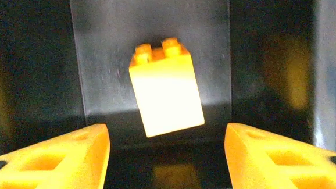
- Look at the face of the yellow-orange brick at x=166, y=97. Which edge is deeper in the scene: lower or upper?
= Lower
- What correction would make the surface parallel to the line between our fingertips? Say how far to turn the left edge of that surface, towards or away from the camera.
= Turn it 2 deg away from the camera
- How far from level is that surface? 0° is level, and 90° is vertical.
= 1 deg
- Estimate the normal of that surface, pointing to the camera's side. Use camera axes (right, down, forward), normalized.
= x=0.05, y=0.33, z=-0.94
